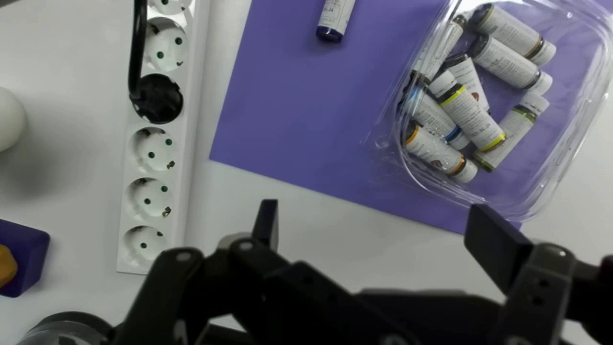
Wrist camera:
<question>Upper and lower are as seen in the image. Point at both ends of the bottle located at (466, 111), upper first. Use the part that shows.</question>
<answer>(436, 77) and (496, 147)</answer>
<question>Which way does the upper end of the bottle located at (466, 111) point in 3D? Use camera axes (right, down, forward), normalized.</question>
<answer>x=-0.64, y=-0.77, z=0.04</answer>
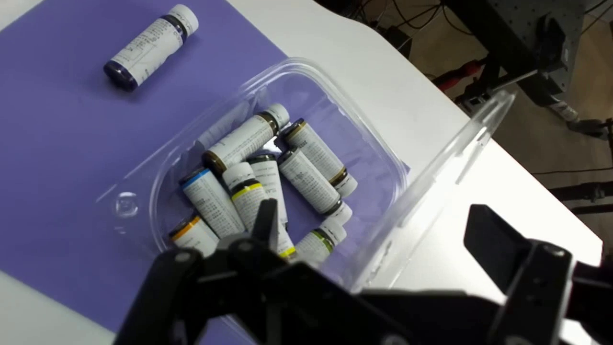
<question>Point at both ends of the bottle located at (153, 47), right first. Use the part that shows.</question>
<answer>(192, 12) and (114, 83)</answer>
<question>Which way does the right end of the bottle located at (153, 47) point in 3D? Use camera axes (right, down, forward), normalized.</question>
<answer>x=0.49, y=-0.76, z=0.42</answer>
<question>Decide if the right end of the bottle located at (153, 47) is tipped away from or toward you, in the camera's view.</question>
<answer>away</answer>
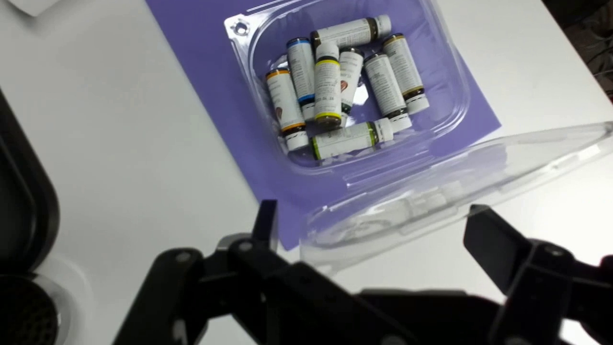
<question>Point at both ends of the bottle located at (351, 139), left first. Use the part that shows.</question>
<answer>(312, 150) and (392, 127)</answer>
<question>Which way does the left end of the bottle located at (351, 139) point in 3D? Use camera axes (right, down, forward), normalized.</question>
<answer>x=-0.96, y=0.26, z=0.09</answer>
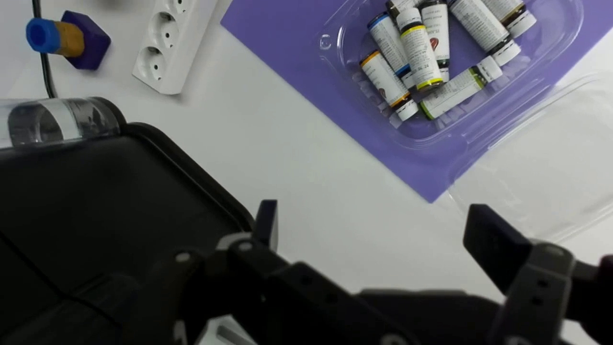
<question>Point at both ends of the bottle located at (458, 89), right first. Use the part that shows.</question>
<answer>(497, 63) and (423, 112)</answer>
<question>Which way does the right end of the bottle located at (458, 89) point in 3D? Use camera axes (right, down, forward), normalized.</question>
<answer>x=0.71, y=-0.49, z=-0.50</answer>
